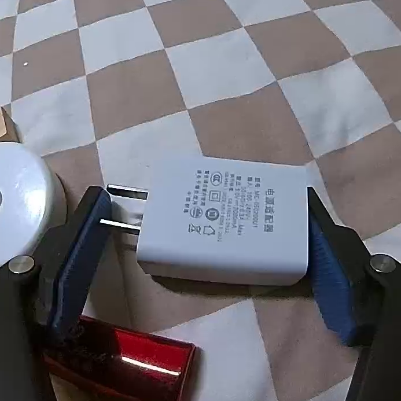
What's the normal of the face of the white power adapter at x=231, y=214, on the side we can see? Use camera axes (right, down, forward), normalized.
[0.04, -0.41, -0.91]
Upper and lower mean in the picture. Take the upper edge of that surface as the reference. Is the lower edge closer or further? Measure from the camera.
Closer.
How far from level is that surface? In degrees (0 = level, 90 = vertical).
7°.
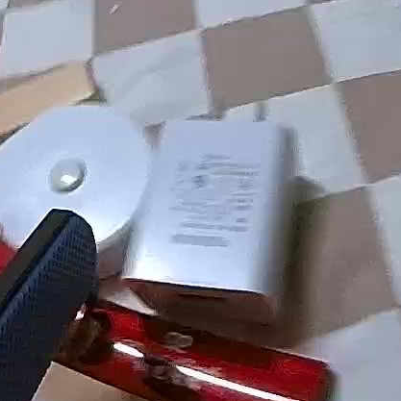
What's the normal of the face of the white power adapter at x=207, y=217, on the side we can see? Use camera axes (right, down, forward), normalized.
[-0.22, -0.50, -0.83]
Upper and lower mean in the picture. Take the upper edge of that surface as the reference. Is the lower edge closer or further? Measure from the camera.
Closer.
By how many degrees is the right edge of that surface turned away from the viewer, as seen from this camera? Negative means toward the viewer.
-14
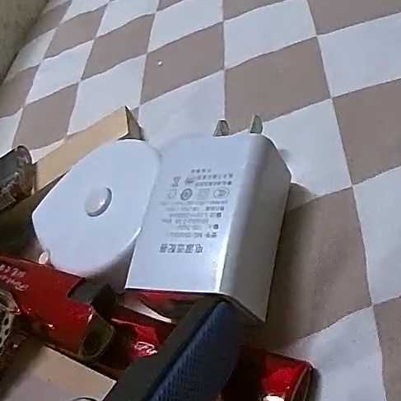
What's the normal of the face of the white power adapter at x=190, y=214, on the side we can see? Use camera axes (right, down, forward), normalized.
[-0.46, -0.57, -0.68]
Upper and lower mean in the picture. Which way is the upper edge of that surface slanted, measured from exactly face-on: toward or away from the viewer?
Away from the viewer.
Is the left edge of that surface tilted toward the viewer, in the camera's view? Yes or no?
No.
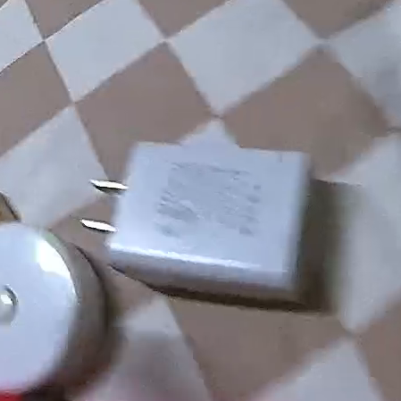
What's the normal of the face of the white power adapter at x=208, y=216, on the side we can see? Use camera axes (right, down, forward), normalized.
[-0.30, -0.39, -0.87]
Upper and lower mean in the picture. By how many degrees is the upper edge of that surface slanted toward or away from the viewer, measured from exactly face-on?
Away from the viewer by 23°.
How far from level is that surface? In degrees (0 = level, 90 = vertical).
3°.
